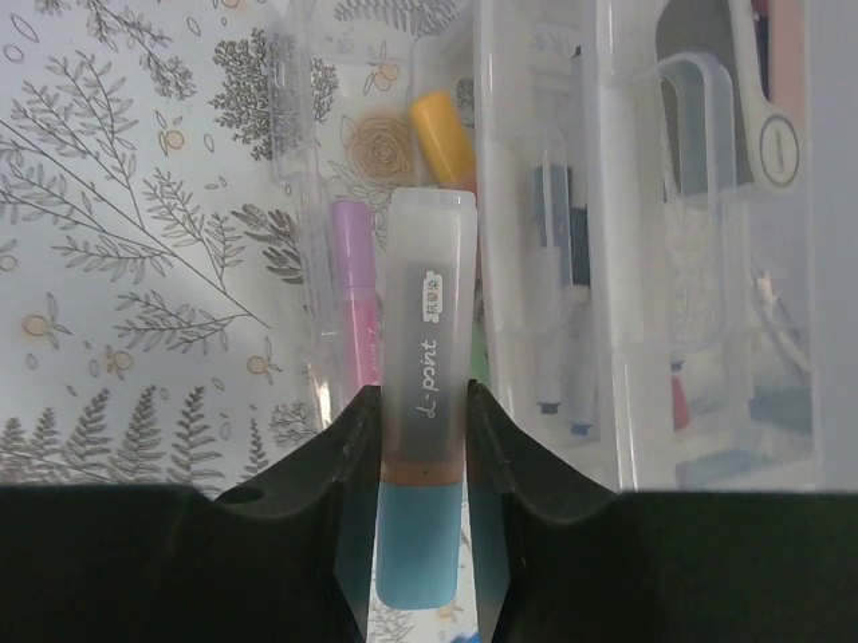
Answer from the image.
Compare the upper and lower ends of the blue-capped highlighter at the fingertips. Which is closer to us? upper
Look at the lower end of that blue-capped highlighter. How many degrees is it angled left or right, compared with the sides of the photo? 1° left
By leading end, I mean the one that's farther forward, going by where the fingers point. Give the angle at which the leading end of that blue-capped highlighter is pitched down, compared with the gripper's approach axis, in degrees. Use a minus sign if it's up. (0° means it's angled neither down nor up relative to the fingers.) -46
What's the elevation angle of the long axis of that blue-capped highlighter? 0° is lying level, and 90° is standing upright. 4°
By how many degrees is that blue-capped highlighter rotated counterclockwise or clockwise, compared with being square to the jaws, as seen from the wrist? 2° clockwise
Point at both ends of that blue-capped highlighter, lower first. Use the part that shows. x=420, y=609 and x=430, y=189
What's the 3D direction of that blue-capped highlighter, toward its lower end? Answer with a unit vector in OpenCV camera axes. x=-0.02, y=1.00, z=0.09
